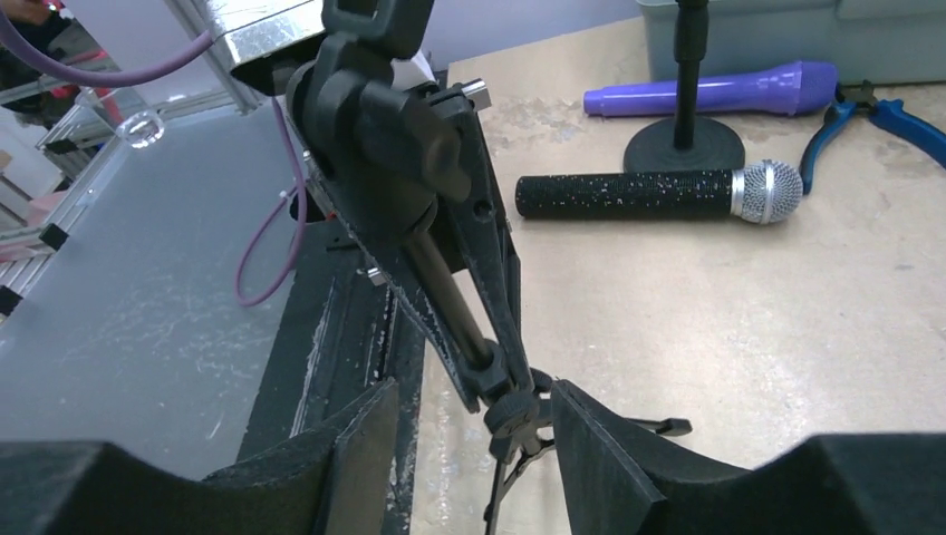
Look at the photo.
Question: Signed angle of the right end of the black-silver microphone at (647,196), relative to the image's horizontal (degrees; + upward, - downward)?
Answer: 1

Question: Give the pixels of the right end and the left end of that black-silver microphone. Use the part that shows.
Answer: (801,192) and (515,199)

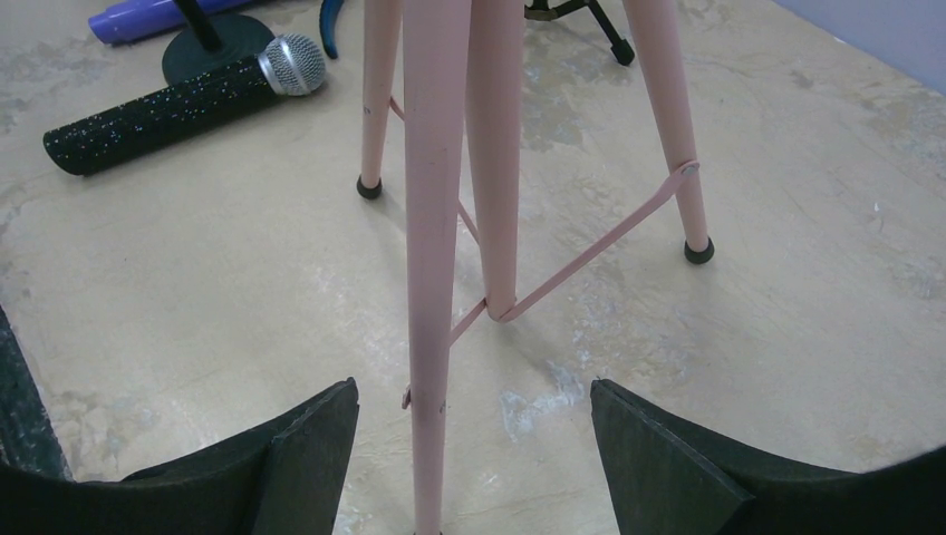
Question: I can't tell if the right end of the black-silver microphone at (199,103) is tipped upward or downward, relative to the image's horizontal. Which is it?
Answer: Up.

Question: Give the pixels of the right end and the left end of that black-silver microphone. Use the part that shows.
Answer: (322,55) and (53,160)

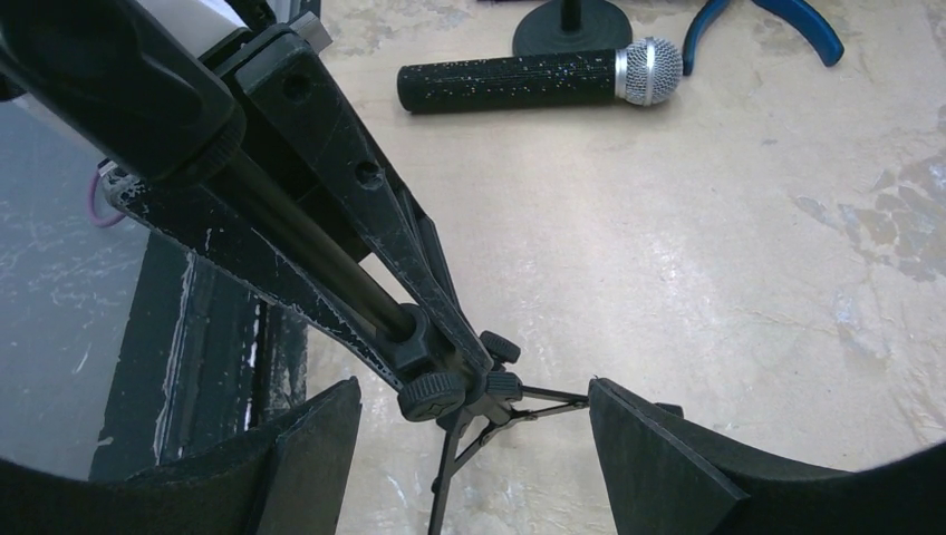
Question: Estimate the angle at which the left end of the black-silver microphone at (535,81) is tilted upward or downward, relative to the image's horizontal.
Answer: Down by 4°.

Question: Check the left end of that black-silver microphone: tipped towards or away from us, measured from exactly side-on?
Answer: Away.

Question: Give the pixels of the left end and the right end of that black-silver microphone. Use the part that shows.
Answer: (397,92) and (681,71)

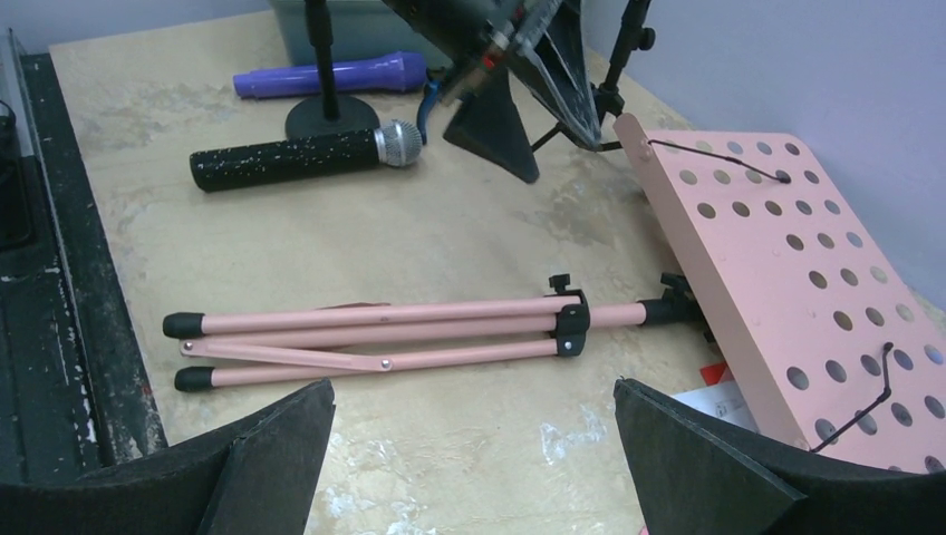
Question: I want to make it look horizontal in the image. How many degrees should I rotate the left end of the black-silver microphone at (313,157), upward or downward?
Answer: Turn it up by 9°.

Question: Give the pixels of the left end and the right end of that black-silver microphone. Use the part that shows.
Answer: (193,175) and (421,140)

